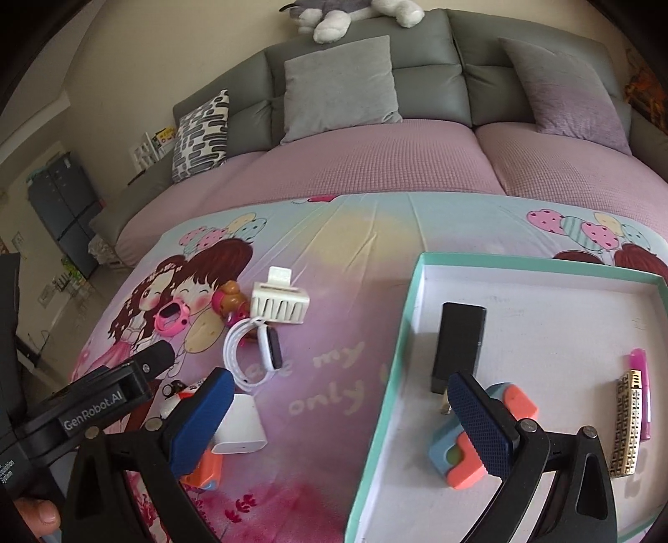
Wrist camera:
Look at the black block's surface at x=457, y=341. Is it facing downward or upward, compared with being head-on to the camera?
upward
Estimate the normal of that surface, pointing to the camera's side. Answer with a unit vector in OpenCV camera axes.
x=-0.35, y=-0.61, z=-0.71
